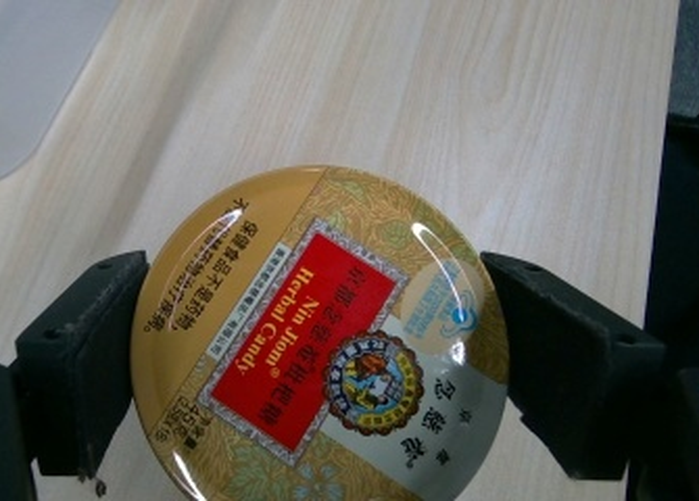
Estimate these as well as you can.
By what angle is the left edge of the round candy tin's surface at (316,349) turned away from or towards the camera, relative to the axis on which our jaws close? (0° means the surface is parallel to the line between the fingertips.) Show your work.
Normal (right, down, forward): (0.17, -0.14, -0.97)
Line between the fingertips: (0.99, 0.01, 0.17)
Result: 0 degrees

